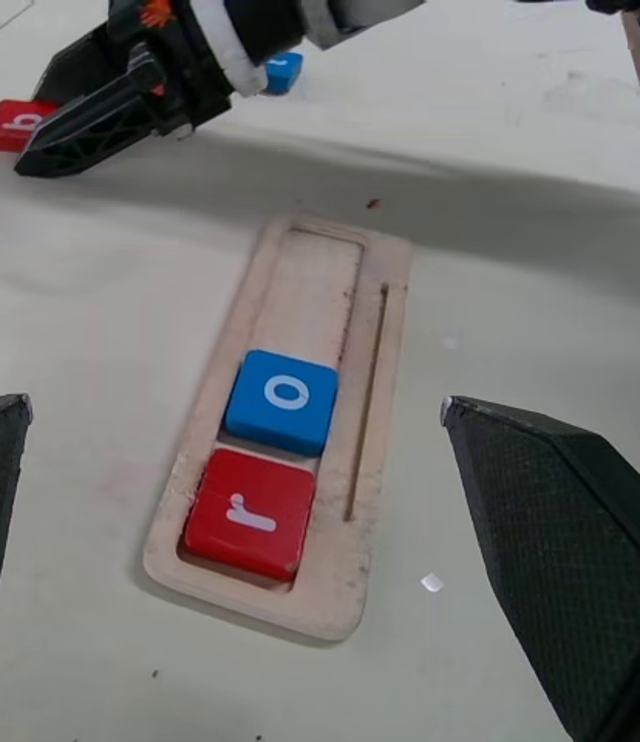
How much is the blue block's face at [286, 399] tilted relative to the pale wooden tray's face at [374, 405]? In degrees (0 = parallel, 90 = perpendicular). 3 degrees
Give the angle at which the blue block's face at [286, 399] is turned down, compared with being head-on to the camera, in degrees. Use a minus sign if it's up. -36
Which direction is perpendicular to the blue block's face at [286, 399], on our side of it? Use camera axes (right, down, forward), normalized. (0.20, -0.61, -0.76)
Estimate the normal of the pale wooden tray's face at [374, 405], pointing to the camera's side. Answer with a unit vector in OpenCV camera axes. (0.20, -0.65, -0.73)
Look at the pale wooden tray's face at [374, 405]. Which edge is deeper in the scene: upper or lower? the upper edge
